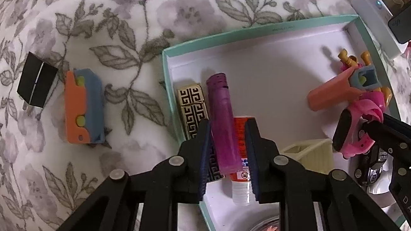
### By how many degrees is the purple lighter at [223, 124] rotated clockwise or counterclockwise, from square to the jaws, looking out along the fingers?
Counterclockwise by 12°.

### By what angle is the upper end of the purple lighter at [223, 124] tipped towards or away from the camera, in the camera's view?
Away by 12°.

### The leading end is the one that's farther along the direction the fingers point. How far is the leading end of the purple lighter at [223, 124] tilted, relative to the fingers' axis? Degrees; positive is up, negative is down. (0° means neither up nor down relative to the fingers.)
49

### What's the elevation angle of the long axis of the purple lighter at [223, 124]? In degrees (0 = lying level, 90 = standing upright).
8°.

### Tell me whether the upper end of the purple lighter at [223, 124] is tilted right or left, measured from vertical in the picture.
Left.

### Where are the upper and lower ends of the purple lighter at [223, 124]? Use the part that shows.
[215, 73] and [231, 174]

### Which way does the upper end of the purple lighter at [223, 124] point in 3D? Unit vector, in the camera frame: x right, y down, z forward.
x=-0.12, y=-0.96, z=0.24

